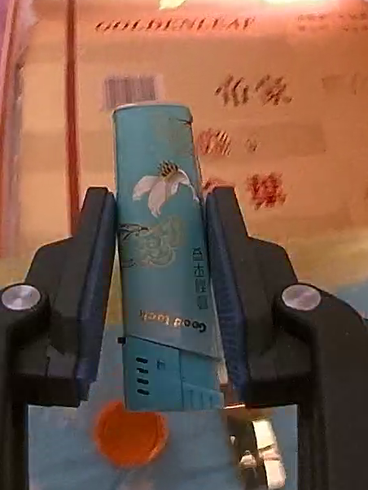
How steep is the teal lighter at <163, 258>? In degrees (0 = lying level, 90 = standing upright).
8 degrees
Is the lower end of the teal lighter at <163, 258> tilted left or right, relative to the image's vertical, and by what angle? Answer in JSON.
{"direction": "right", "degrees": 6}
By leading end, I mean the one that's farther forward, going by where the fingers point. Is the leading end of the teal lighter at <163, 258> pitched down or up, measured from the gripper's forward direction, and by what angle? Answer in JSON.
{"direction": "up", "degrees": 41}
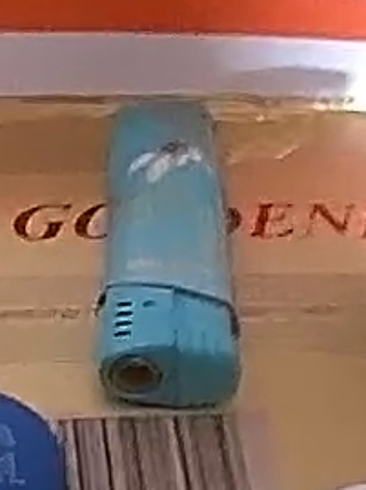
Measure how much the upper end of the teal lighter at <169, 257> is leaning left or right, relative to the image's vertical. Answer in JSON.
{"direction": "none", "degrees": 0}
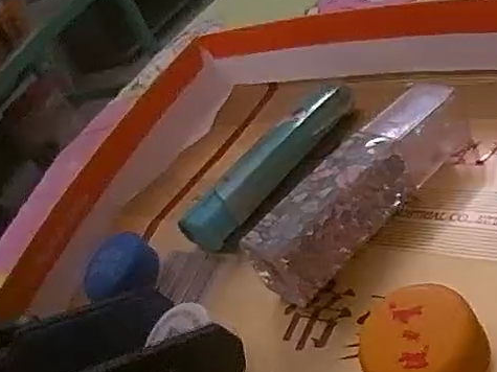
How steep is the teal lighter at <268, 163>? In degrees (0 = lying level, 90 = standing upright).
3 degrees
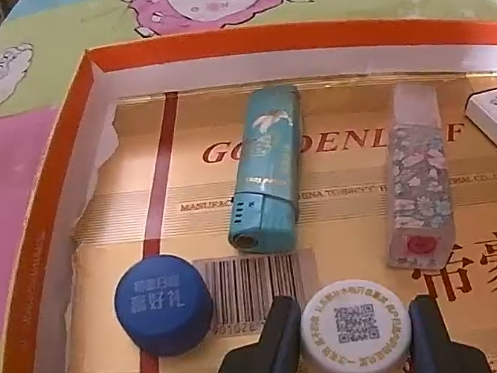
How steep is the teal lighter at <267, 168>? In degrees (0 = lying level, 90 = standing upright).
4 degrees
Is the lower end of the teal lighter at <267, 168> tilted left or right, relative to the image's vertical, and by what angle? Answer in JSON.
{"direction": "left", "degrees": 2}
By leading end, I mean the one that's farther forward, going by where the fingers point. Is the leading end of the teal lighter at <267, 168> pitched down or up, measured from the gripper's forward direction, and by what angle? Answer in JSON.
{"direction": "up", "degrees": 32}
